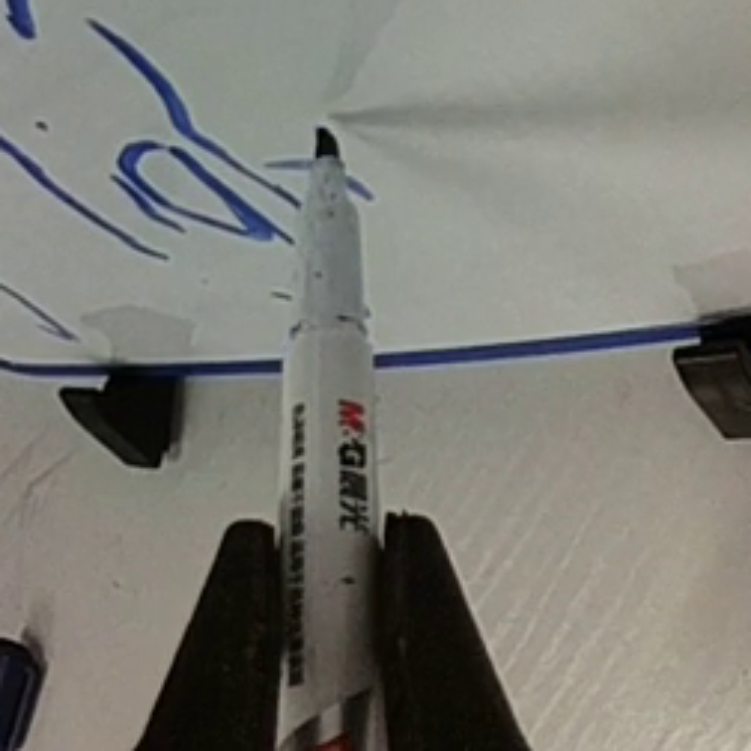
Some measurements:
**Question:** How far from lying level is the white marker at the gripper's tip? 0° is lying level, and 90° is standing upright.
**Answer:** 25 degrees.

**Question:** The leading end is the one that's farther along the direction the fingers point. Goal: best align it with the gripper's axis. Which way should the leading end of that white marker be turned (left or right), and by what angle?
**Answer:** 0 degrees.

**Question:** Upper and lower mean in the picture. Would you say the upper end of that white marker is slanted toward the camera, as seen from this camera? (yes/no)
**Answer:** No.

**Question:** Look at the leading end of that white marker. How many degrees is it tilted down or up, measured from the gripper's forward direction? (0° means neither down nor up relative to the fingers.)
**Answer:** 7 degrees up.

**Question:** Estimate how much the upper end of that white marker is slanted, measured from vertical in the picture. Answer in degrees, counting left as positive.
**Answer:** 0

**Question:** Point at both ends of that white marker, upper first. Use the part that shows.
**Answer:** (x=329, y=129) and (x=328, y=750)

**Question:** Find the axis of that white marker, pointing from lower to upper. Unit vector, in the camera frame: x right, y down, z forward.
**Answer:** (-0.03, -0.79, 0.61)

